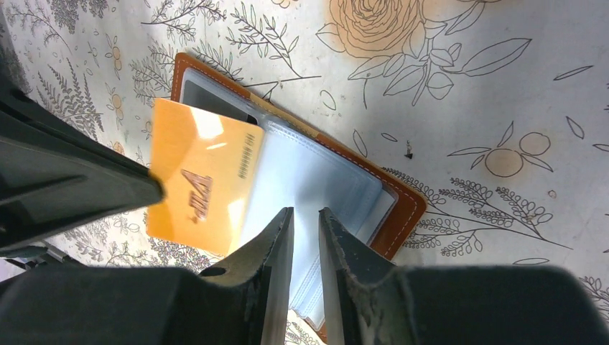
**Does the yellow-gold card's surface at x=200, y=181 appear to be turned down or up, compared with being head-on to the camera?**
Down

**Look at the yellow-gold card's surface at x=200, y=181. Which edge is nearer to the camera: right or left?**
Right

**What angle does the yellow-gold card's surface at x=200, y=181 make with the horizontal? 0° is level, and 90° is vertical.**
27 degrees

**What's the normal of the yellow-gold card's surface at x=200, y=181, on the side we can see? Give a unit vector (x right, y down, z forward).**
[-0.12, 0.43, -0.90]

